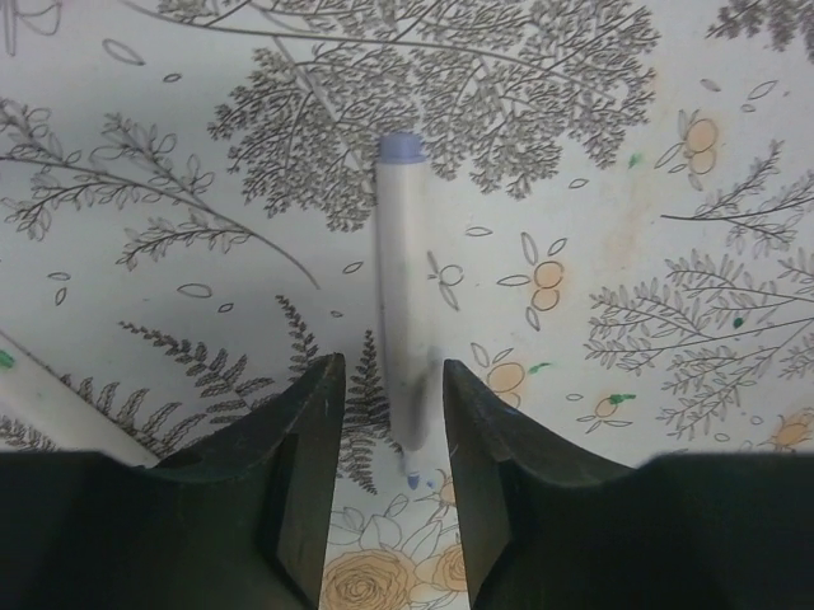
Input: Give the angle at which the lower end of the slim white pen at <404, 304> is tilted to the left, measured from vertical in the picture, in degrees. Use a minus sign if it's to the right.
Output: -3
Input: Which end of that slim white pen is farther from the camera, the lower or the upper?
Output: lower
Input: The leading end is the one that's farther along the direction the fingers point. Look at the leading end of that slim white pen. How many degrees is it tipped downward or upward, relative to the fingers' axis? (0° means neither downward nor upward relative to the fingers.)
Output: up by 61 degrees
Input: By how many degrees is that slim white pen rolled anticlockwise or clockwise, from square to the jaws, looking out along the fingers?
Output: anticlockwise by 4 degrees
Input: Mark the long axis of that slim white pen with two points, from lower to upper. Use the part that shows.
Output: <413, 473> and <396, 133>
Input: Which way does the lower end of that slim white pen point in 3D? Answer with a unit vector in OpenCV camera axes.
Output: (0.05, 0.94, 0.35)
